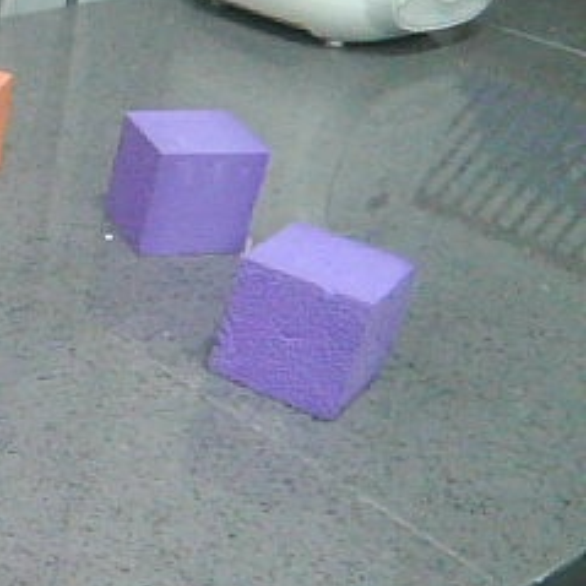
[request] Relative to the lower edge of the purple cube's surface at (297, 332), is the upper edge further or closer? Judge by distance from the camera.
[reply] closer
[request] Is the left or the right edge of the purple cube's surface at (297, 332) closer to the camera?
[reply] the right edge
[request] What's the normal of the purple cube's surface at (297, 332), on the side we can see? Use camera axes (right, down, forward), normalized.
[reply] x=-0.35, y=0.32, z=-0.88
